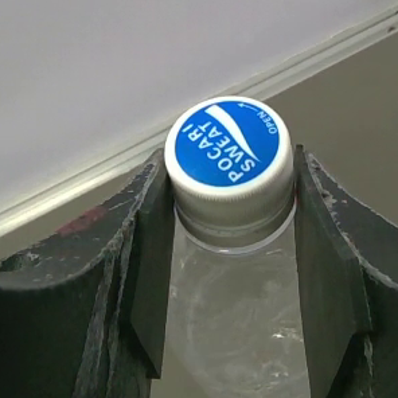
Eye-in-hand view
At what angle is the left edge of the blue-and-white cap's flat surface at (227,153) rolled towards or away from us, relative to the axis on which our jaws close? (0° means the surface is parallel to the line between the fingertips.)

away by 4°

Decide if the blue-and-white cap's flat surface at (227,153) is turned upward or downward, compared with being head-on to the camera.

up

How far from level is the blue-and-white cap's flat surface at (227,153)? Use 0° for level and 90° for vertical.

6°

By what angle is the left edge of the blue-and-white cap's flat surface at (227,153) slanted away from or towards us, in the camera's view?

away by 6°

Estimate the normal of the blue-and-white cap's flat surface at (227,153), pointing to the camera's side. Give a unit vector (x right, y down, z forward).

[-0.13, -0.48, -0.87]

